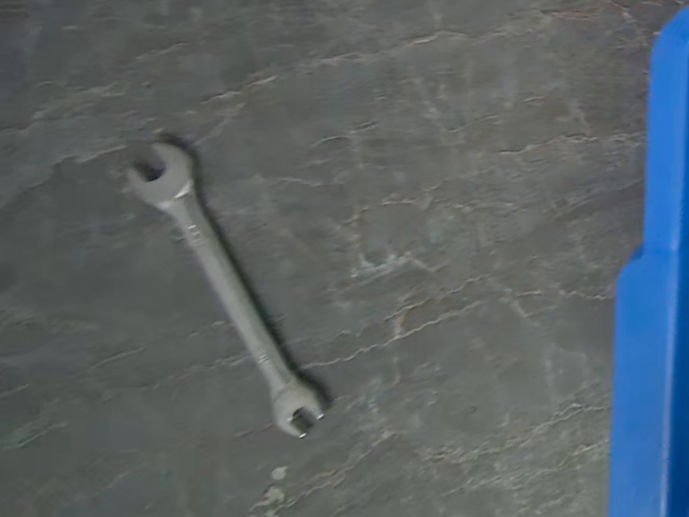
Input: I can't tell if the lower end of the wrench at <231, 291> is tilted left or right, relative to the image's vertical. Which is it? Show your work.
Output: Ends: lower <311, 431>; upper <148, 145>
Result: right
